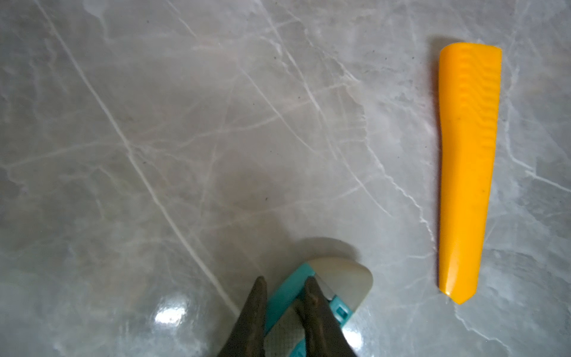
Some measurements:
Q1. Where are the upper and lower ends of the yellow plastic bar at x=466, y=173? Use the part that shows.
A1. x=474, y=37 and x=458, y=303

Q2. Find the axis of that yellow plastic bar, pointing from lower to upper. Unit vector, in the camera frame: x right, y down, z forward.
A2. x=0.03, y=-1.00, z=-0.05

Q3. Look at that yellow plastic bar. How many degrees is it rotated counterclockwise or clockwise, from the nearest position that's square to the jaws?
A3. Clockwise by 2°

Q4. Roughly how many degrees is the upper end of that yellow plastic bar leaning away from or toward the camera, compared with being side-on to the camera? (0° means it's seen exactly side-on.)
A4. 0°

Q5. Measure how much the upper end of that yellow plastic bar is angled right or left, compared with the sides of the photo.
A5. Right by 4°

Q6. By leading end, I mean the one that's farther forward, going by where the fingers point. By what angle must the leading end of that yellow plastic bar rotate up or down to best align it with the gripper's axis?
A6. Turn it down by 65°

